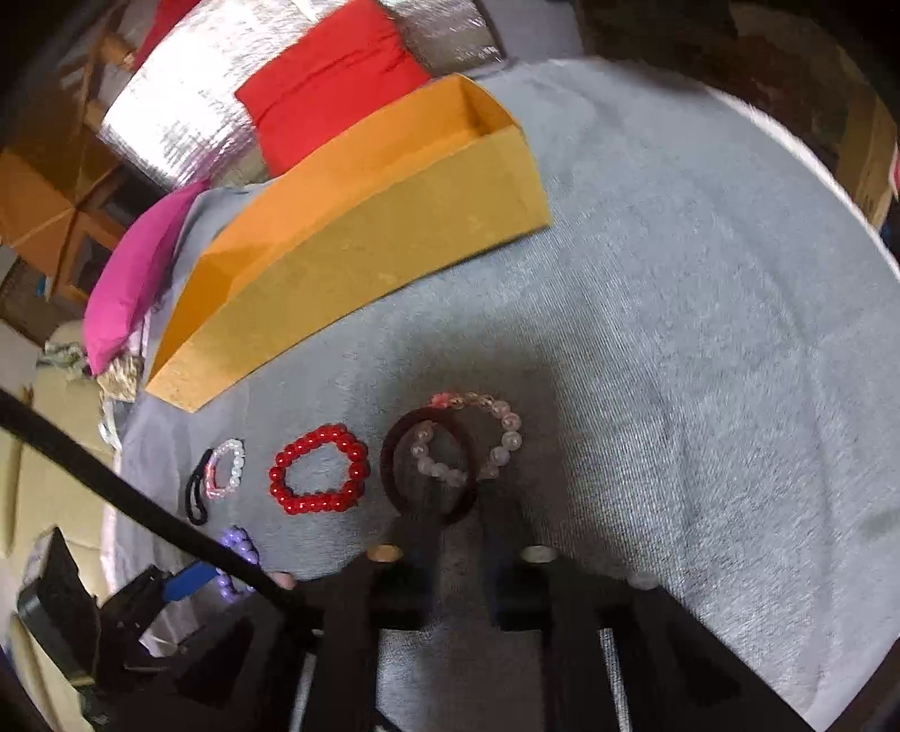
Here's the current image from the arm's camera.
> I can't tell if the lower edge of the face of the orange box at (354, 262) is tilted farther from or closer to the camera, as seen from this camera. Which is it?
farther
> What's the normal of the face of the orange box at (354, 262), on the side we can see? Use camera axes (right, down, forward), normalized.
(0.13, 0.83, -0.54)
